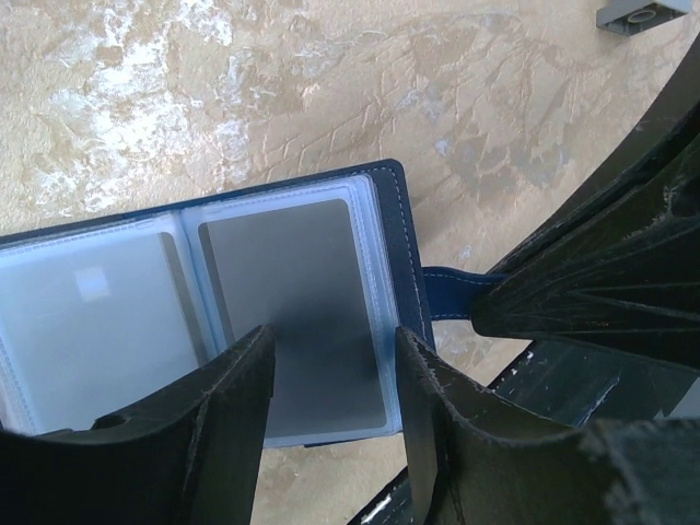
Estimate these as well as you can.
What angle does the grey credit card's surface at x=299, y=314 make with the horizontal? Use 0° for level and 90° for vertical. 30 degrees
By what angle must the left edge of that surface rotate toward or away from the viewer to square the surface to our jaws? turn it toward the viewer by 5 degrees
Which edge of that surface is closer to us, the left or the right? right
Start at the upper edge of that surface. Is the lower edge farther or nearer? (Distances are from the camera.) farther
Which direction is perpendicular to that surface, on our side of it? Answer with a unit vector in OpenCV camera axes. [-0.08, 0.18, -0.98]
